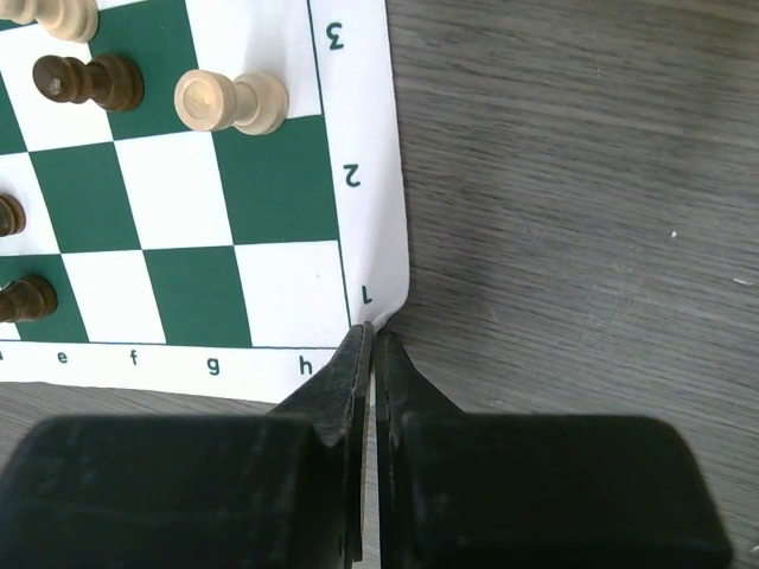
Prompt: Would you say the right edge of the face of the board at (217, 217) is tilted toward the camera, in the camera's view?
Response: yes

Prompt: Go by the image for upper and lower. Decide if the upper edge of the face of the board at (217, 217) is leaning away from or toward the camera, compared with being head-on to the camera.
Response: toward

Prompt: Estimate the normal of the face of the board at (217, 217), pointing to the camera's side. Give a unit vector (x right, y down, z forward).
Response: (-0.25, 0.33, -0.91)

